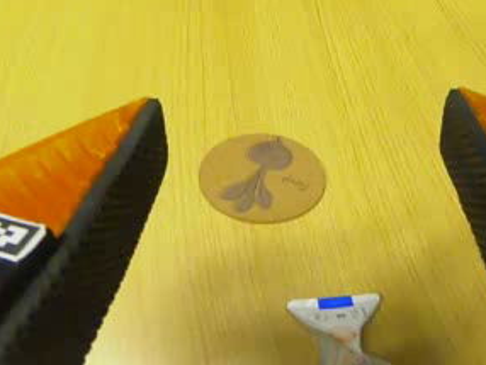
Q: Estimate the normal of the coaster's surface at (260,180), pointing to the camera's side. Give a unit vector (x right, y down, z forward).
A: x=0.00, y=-0.46, z=-0.89
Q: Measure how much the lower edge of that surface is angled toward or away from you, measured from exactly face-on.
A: 27 degrees toward me
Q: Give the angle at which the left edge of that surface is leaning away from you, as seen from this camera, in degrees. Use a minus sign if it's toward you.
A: -2
